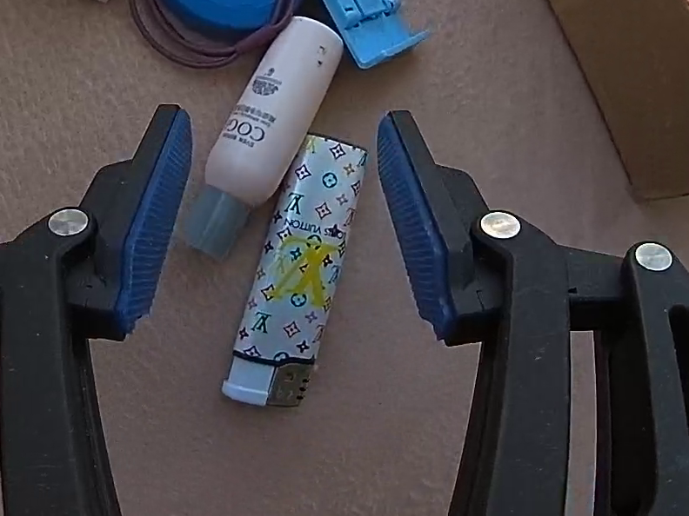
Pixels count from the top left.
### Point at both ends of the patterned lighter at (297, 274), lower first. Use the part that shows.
(258, 407) and (332, 138)

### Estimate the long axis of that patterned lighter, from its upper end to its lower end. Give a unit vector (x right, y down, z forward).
x=-0.22, y=0.97, z=-0.03

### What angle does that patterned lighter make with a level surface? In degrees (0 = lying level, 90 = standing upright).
1 degree

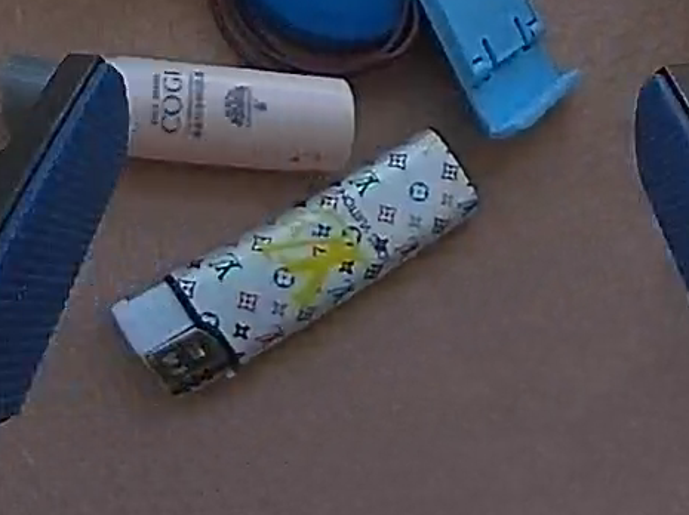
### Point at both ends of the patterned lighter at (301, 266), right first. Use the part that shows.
(458, 160) and (139, 362)

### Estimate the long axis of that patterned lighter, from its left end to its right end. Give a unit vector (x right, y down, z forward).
x=0.79, y=-0.55, z=0.27

